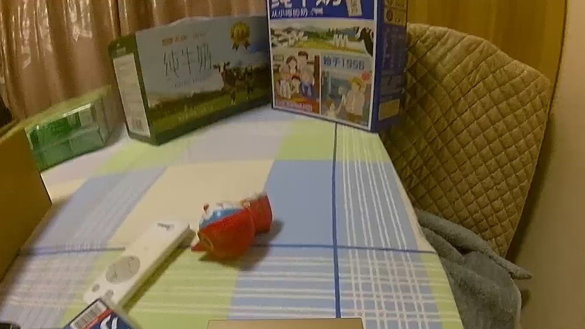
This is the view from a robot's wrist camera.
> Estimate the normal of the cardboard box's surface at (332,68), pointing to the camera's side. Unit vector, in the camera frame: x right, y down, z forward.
(-0.66, 0.33, -0.67)
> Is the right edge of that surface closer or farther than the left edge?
Closer
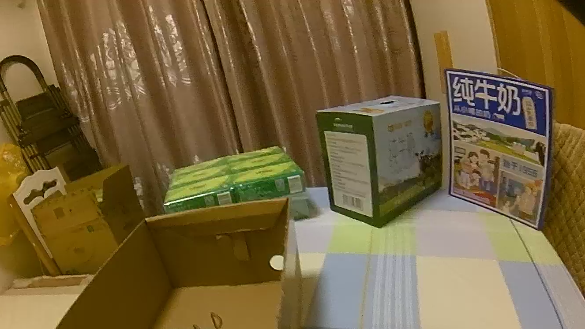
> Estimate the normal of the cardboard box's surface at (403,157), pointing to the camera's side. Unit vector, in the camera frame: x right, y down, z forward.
(0.66, 0.11, -0.75)
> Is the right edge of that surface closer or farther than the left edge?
Farther
